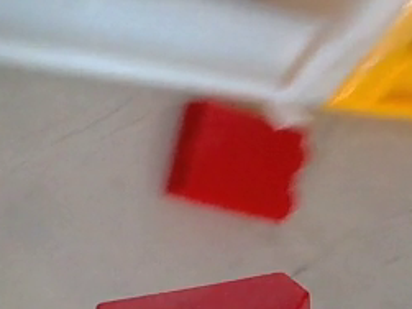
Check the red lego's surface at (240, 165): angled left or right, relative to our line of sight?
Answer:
Right.
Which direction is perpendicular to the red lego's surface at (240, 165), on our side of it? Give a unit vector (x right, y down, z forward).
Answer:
[0.42, 0.07, -0.90]
